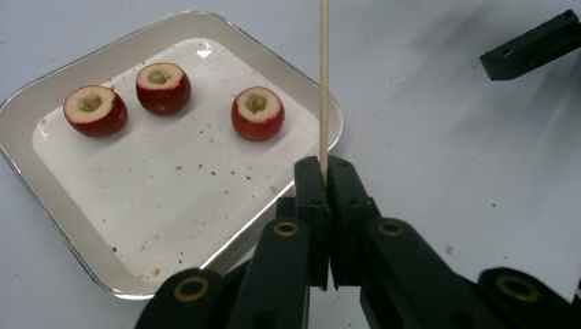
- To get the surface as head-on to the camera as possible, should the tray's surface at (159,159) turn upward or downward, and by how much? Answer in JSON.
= {"turn": "down", "degrees": 31}
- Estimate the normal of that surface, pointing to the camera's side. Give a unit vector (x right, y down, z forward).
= x=0.07, y=-0.48, z=-0.87
